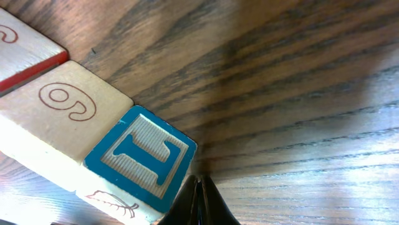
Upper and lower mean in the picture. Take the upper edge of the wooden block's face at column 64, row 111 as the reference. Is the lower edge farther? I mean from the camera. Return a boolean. false
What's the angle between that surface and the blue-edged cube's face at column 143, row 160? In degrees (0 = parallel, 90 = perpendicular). 0°
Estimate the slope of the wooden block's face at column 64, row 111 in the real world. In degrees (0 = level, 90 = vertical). 89°
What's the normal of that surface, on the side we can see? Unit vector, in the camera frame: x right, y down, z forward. (0.48, -0.57, -0.66)
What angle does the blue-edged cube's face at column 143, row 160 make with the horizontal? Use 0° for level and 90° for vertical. 89°
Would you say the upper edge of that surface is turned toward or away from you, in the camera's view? away from me
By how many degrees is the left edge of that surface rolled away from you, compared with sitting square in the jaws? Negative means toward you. -29
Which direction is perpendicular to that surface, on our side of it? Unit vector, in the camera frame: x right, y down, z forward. (0.48, -0.57, -0.67)
